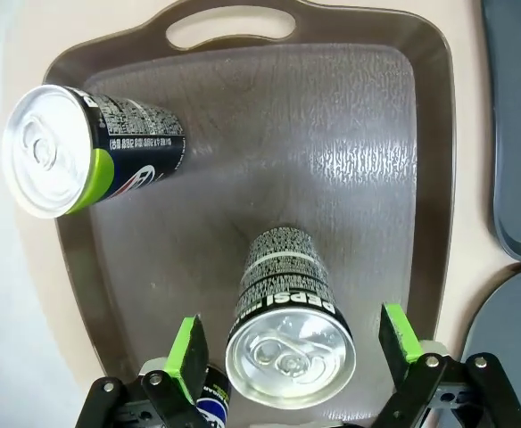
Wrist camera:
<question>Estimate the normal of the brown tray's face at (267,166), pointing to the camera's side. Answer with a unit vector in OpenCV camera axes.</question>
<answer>(-0.07, 0.25, -0.96)</answer>
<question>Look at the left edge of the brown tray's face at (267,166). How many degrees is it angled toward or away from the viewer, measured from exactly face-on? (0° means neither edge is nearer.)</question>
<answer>Away from the viewer by 3 deg</answer>
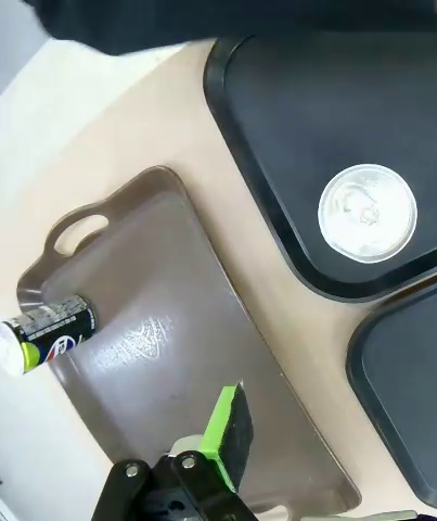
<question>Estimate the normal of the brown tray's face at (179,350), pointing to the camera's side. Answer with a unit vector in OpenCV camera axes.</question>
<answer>(-0.40, 0.20, -0.90)</answer>
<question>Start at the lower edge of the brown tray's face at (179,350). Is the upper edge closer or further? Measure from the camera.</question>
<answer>Closer</answer>
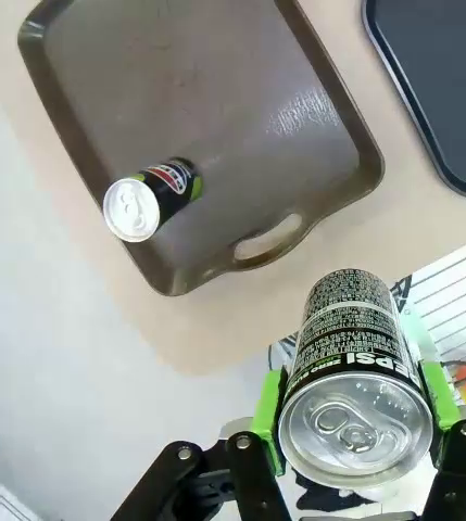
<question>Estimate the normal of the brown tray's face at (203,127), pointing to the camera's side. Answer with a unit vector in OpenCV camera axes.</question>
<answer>(-0.21, 0.37, -0.91)</answer>
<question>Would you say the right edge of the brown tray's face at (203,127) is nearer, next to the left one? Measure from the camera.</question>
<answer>Yes</answer>
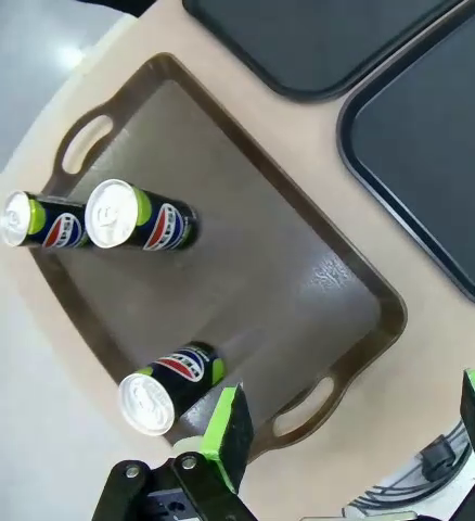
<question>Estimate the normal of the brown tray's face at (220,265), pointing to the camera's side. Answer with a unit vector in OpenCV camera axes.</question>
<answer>(-0.33, 0.02, -0.94)</answer>
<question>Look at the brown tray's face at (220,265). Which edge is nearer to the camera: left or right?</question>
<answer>The right edge</answer>
